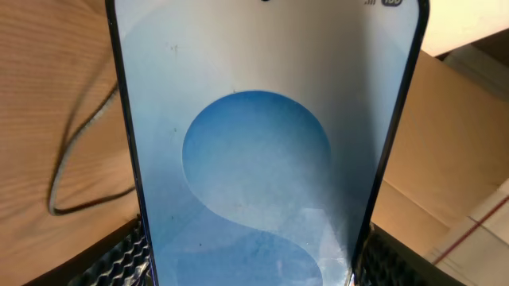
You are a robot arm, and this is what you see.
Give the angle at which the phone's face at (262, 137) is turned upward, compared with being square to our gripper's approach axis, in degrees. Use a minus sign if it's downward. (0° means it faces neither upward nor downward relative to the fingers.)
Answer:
4
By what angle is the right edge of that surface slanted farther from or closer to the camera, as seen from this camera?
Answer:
closer to the camera by 2 degrees
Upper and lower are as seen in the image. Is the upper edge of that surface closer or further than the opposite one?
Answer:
closer
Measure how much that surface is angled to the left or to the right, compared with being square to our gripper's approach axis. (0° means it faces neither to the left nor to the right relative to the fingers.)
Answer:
to the left by 3 degrees
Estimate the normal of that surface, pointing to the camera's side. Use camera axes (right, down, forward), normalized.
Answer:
(-0.06, 0.37, -0.93)
